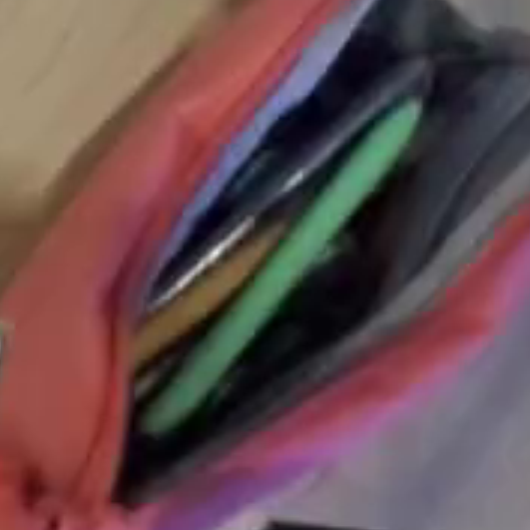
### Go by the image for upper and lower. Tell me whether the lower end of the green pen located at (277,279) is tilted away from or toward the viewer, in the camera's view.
Toward.

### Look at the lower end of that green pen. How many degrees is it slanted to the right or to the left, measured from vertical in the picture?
39° left.

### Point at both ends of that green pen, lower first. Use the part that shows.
(151,435) and (420,100)

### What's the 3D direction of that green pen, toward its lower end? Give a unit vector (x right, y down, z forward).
x=-0.55, y=0.76, z=-0.35

